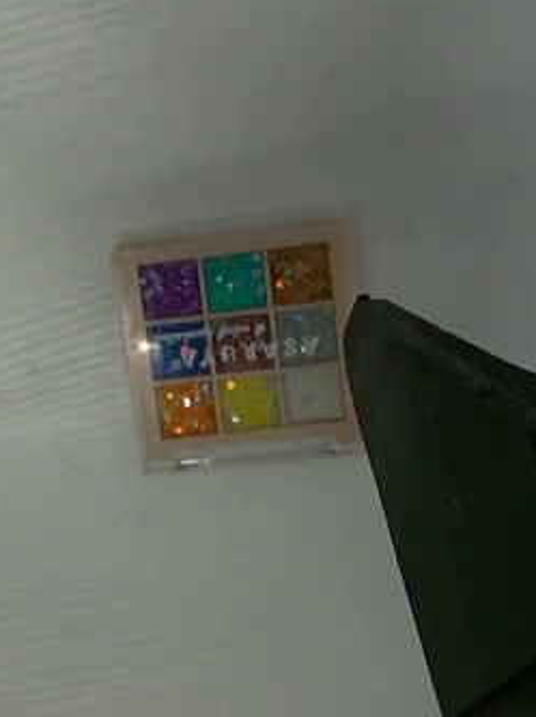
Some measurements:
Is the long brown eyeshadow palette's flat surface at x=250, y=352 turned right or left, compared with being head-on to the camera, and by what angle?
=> right by 5 degrees
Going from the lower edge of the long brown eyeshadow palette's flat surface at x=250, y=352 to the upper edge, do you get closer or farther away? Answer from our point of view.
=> closer
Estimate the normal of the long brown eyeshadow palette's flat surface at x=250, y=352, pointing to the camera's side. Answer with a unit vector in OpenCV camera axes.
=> x=0.10, y=0.35, z=-0.93
